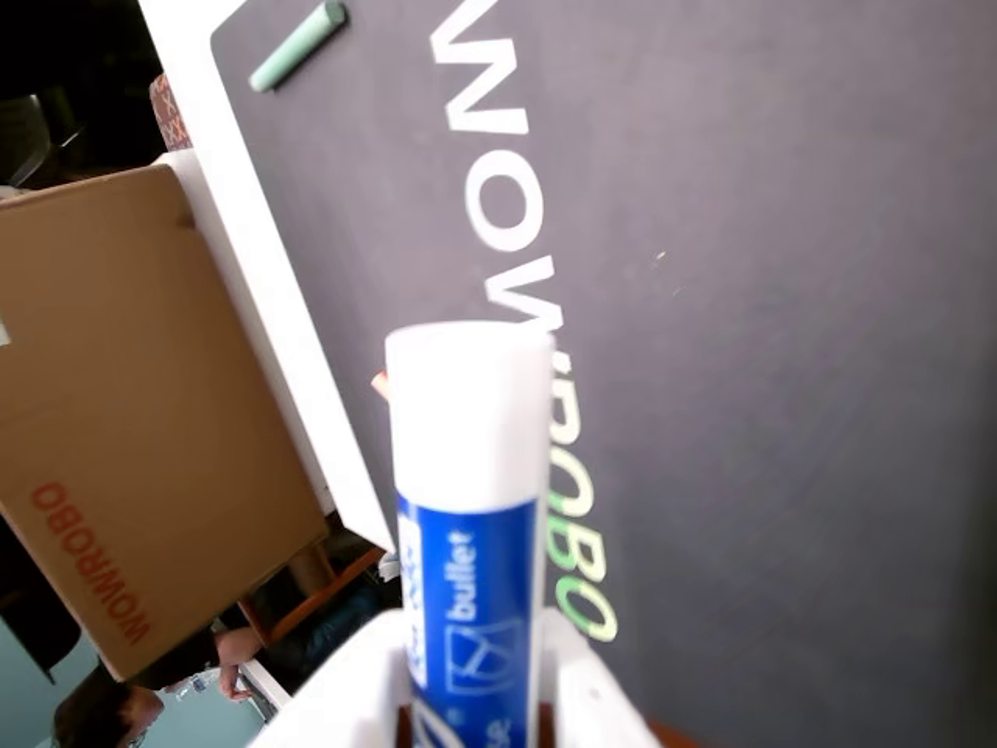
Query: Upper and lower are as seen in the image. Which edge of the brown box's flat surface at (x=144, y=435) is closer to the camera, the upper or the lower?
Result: upper
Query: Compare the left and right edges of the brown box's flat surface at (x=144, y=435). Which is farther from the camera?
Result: right
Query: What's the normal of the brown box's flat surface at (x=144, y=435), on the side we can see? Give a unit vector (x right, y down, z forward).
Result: [0.73, 0.10, -0.68]
